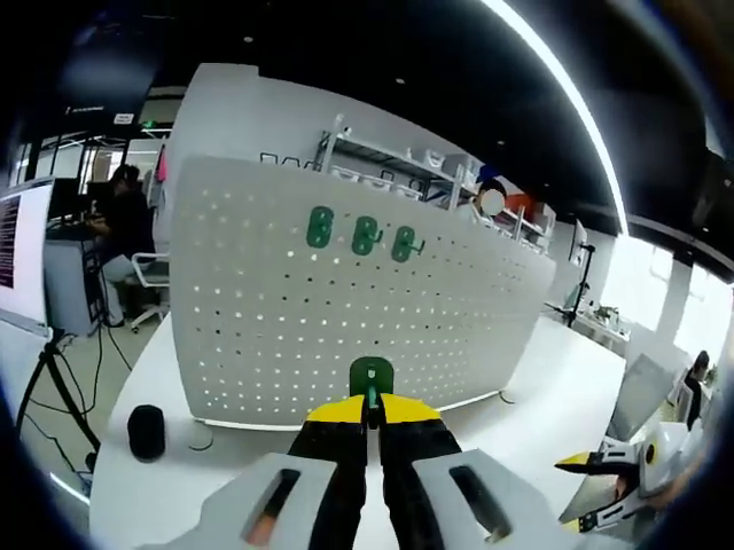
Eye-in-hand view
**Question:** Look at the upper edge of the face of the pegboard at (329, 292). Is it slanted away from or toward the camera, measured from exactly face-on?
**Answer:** toward the camera

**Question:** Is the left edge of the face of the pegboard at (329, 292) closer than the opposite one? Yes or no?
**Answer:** yes

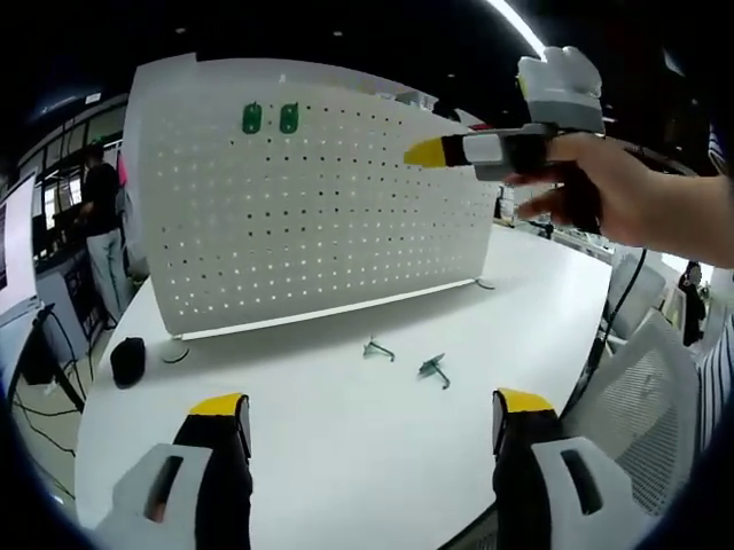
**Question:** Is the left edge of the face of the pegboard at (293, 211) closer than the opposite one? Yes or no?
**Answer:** yes

